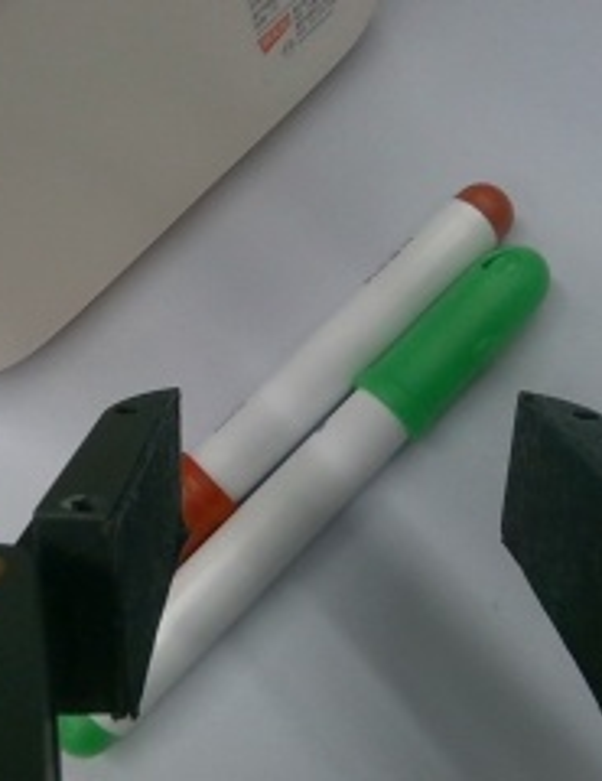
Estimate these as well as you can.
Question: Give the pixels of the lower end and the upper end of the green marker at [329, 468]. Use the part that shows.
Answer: [119, 688] and [535, 252]

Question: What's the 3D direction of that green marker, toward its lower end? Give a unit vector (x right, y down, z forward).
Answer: x=-0.69, y=0.71, z=-0.15

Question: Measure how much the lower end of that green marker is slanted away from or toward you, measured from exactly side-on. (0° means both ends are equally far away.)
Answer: Toward me by 7°.

